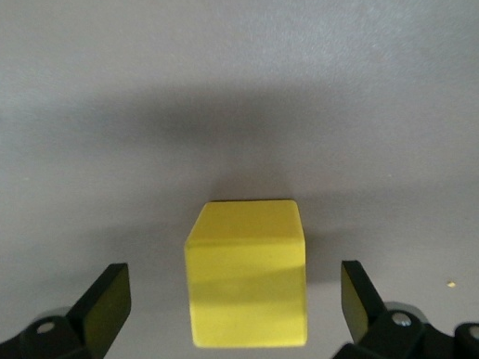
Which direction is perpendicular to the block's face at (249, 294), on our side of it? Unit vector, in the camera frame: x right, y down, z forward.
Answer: x=-0.09, y=0.26, z=-0.96
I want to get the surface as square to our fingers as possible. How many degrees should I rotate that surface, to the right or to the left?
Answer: turn it 3° right
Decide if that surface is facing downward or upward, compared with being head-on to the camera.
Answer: down
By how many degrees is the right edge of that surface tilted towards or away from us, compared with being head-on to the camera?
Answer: 4° towards
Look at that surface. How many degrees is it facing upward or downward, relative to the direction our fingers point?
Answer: 2° down
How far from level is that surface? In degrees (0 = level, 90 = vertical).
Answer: 1°
